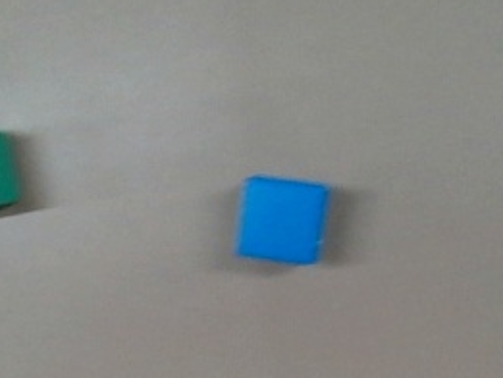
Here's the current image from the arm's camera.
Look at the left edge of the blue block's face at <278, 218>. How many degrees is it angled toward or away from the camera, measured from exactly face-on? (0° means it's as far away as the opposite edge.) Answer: Away from the camera by 7 degrees.
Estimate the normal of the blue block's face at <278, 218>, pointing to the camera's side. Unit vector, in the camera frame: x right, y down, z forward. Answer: [-0.15, -0.02, -0.99]
